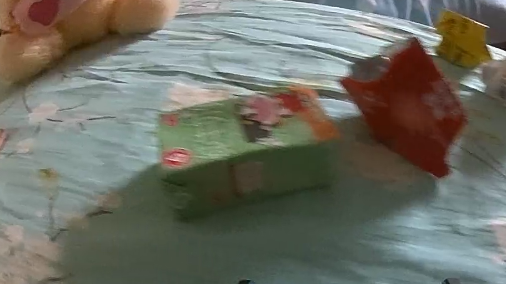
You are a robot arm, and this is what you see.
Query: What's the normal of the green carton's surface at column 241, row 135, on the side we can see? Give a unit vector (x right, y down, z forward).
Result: (-0.05, -0.75, -0.66)
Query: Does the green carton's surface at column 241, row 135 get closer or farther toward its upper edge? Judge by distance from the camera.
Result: farther
